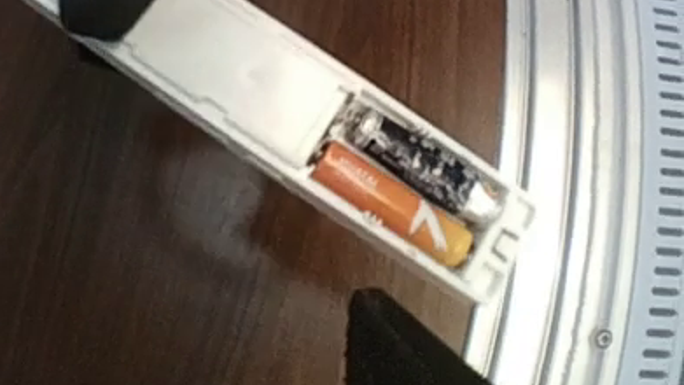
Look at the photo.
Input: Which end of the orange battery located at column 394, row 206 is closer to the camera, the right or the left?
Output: Left.
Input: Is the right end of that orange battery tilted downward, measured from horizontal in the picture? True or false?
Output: True.
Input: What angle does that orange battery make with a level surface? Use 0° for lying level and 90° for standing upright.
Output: 18°.
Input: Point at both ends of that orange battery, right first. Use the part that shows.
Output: column 468, row 255 and column 320, row 156
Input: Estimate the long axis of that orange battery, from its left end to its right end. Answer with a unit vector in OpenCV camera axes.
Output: x=0.82, y=0.55, z=0.17
